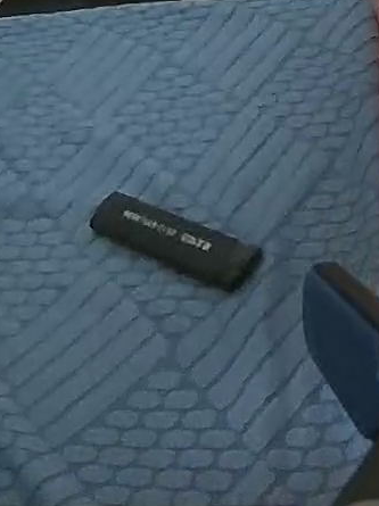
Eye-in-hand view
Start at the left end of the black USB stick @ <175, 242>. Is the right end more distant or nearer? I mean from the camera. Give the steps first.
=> Ends: right <256, 275>; left <94, 208>
Axis, left to right (right, down, forward): [0.82, 0.35, -0.44]
Result: nearer
